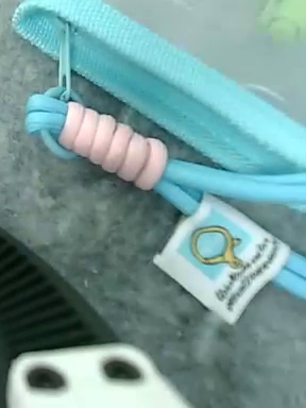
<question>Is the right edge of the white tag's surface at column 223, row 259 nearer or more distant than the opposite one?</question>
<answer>More distant.</answer>
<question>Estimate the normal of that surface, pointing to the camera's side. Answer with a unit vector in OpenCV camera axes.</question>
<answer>[0.27, -0.12, -0.96]</answer>
